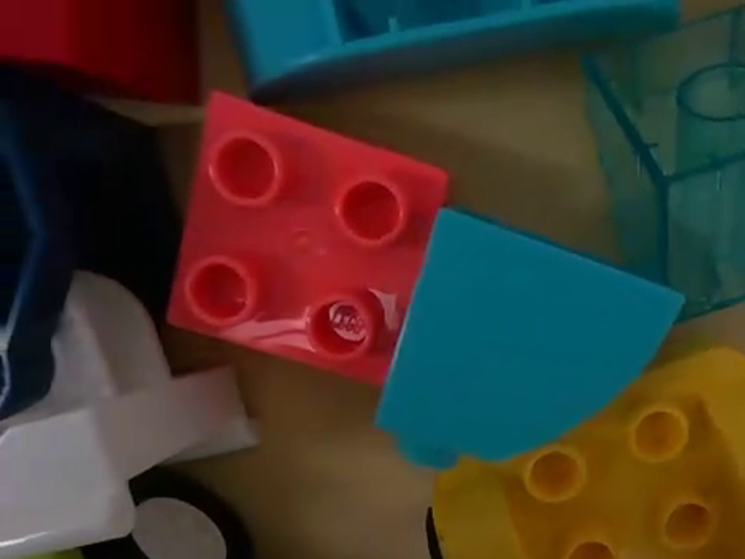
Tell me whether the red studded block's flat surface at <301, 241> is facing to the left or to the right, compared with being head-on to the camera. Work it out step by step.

Normal (right, down, forward): x=-0.18, y=0.07, z=-0.98
Result: left

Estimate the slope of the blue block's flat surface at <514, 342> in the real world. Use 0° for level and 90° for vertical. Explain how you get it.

Normal (right, down, forward): x=-0.19, y=0.17, z=-0.97
Up: x=-0.16, y=0.11, z=-0.98
Result: 4 degrees

